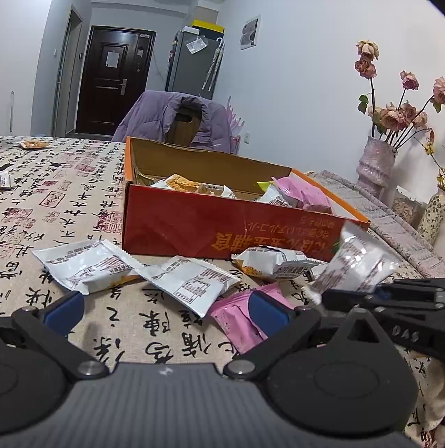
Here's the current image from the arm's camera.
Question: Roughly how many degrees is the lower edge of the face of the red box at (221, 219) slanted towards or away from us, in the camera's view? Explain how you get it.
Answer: Normal (right, down, forward): (0.30, 0.54, -0.79)
Result: away by 33 degrees

